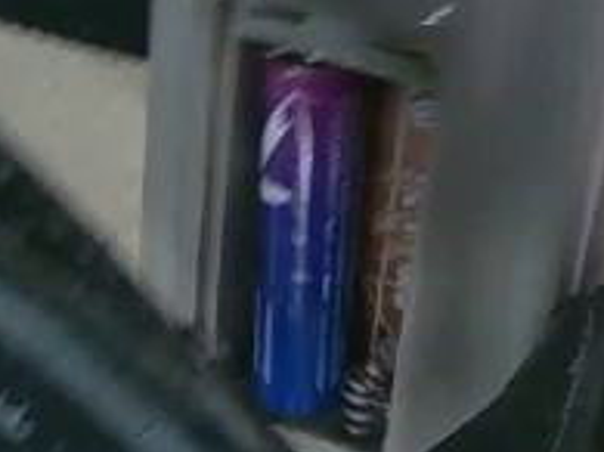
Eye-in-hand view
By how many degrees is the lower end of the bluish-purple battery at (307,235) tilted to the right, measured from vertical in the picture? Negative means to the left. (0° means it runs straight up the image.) -2
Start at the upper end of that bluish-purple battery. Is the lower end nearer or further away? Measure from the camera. Further away
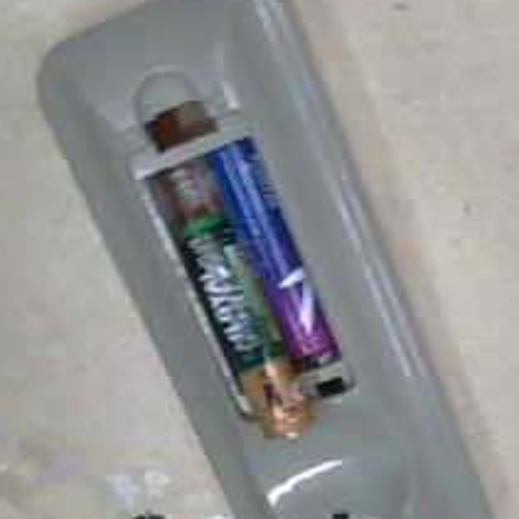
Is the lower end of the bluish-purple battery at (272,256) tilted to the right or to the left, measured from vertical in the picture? Right
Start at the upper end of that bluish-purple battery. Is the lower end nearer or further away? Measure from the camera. Further away
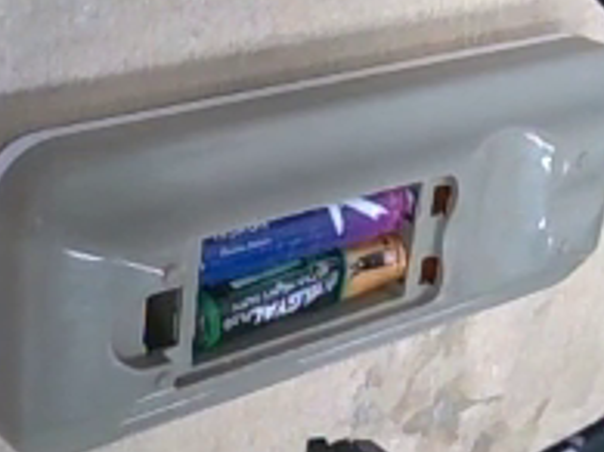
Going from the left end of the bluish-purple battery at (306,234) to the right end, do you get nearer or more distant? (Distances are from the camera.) More distant
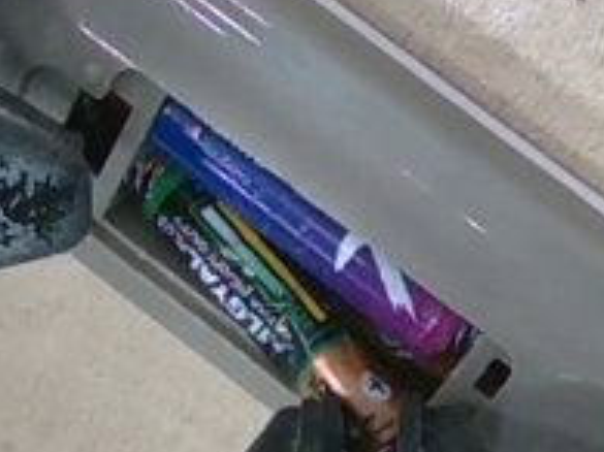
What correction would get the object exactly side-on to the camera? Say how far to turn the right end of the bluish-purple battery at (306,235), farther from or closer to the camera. Turn it farther from the camera by 7°
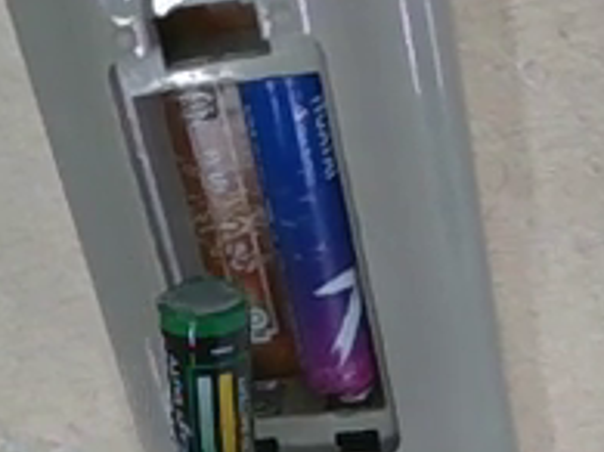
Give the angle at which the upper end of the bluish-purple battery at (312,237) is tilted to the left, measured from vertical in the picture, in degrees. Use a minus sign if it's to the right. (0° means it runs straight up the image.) 11
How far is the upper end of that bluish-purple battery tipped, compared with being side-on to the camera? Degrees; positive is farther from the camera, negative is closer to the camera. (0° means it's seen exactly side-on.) -28
